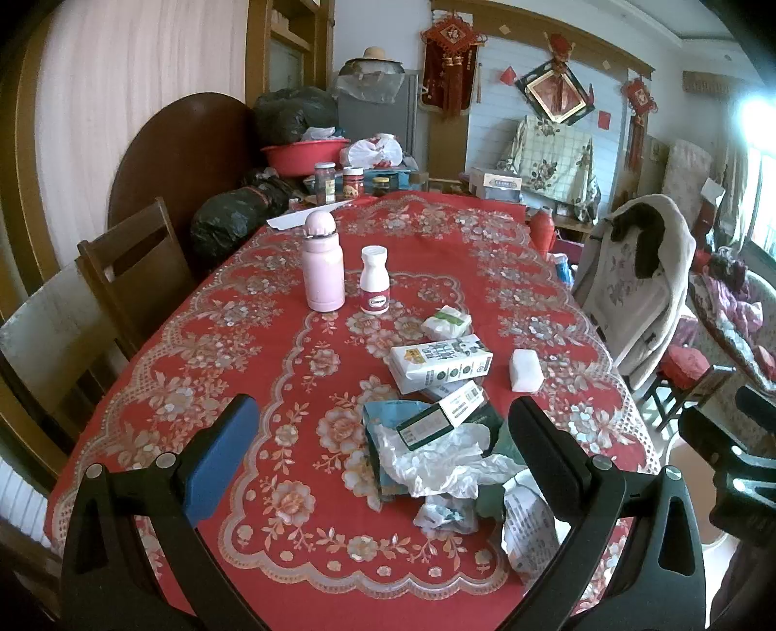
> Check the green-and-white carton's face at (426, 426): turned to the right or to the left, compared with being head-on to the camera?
To the left.
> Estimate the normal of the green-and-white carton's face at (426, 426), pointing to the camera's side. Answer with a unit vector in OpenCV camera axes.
(-0.50, -0.01, -0.87)
